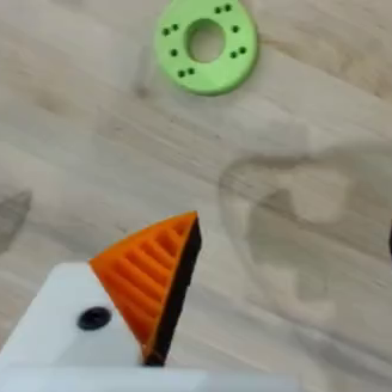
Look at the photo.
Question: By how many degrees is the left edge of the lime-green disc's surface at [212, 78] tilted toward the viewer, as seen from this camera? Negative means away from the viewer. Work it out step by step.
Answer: Normal (right, down, forward): [-0.23, 0.09, -0.97]
Result: -11

